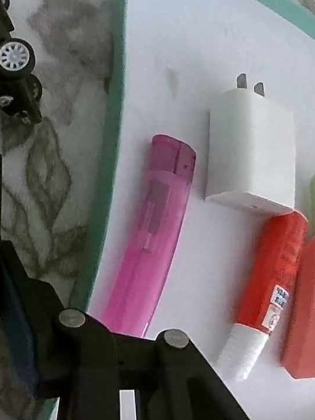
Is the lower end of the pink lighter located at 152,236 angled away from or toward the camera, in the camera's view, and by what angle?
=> toward the camera by 7 degrees
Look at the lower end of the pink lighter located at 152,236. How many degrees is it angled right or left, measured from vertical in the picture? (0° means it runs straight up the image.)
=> left by 17 degrees
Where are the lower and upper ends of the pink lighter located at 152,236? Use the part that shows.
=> 117,332 and 176,137
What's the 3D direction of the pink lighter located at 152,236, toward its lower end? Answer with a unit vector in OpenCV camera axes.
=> x=-0.26, y=0.95, z=-0.19
